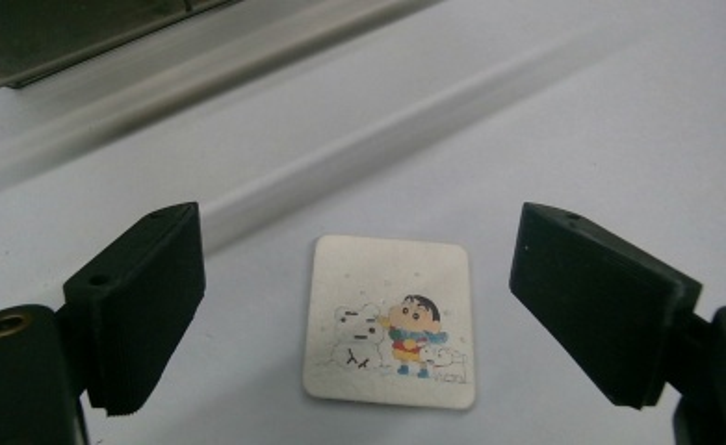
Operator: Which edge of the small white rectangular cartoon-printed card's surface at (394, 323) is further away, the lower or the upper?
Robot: Upper
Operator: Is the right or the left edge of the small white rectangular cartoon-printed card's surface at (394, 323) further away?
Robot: Right
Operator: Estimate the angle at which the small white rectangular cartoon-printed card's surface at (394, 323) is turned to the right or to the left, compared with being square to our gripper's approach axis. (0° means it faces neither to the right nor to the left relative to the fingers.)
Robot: 0°
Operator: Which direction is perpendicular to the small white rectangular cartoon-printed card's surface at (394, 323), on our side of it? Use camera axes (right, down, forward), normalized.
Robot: [0.08, -0.40, -0.91]
